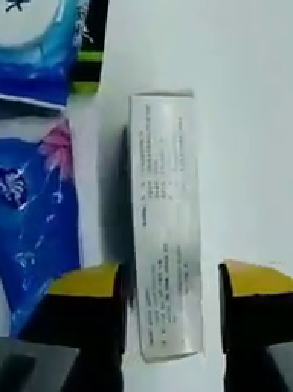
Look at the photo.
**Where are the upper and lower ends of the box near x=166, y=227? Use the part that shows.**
x=159, y=93 and x=174, y=360

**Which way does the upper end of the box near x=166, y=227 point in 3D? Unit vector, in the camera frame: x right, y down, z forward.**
[-0.05, -1.00, -0.03]

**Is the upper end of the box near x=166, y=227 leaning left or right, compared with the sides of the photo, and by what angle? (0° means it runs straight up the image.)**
Left by 3 degrees.

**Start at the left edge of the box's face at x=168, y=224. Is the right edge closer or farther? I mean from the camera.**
Farther.

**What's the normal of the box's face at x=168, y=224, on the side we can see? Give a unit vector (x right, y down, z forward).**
[0.25, 0.02, -0.97]

